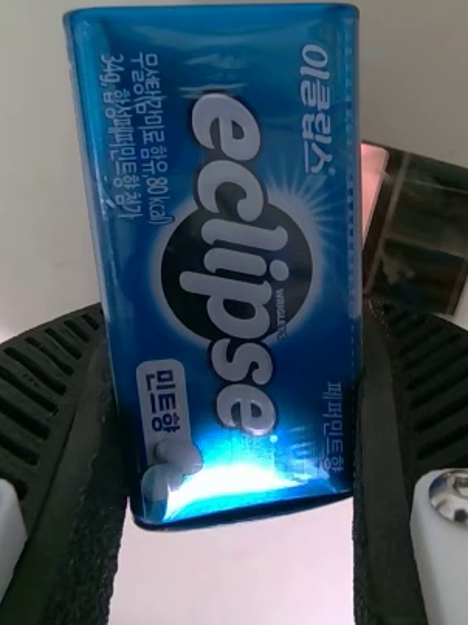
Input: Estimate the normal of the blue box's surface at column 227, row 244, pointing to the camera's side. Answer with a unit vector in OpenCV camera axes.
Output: (0.06, 0.32, -0.95)
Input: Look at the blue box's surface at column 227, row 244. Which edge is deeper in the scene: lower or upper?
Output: lower
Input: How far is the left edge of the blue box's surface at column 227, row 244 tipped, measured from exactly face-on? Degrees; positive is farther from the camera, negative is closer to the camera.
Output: -3
